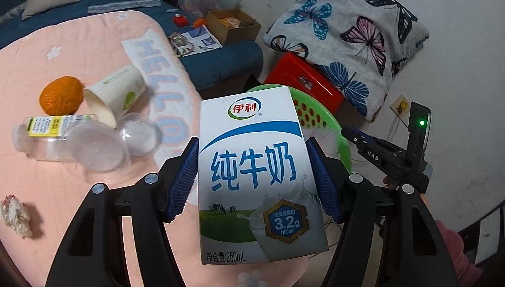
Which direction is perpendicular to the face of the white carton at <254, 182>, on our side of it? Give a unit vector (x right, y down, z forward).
(-0.15, -0.42, -0.90)
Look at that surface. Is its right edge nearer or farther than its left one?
Nearer.
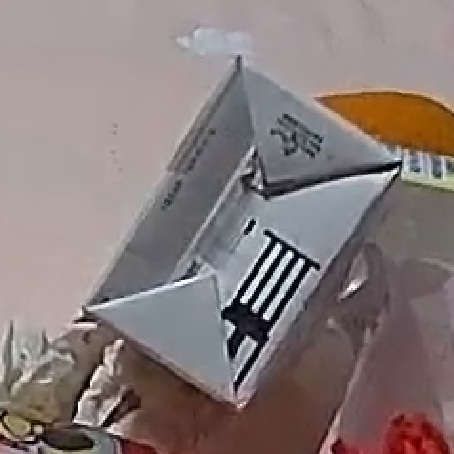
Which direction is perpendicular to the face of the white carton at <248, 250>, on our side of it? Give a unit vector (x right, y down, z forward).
(-0.17, -0.04, -0.98)
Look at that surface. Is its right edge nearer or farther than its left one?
Nearer.
